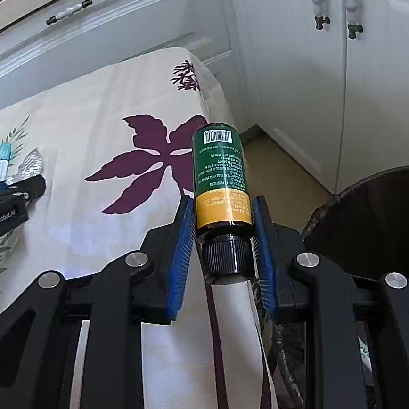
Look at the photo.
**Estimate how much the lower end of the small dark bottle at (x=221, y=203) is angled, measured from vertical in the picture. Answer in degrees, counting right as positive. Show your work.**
Ends: lower (x=230, y=282); upper (x=212, y=123)
Result: 6

